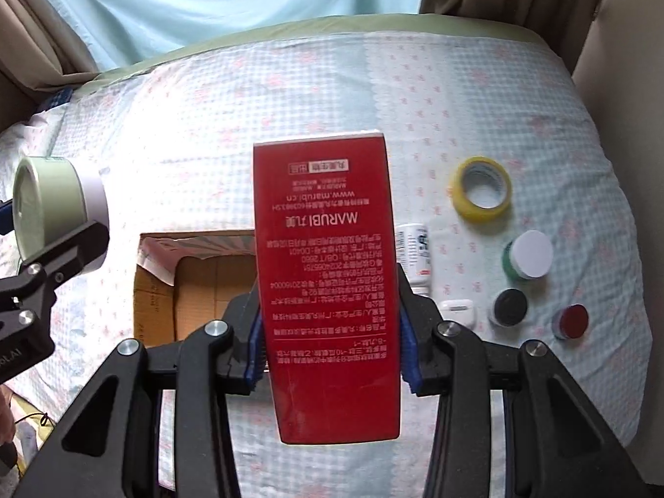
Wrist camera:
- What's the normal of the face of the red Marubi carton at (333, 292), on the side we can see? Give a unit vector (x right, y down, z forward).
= [-0.03, 0.04, -1.00]
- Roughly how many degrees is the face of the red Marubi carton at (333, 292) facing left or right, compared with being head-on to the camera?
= Left by 1°.
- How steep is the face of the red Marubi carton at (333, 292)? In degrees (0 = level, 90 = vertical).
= 16°.
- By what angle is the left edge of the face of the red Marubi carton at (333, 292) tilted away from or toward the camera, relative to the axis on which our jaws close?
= Away from the camera by 2°.
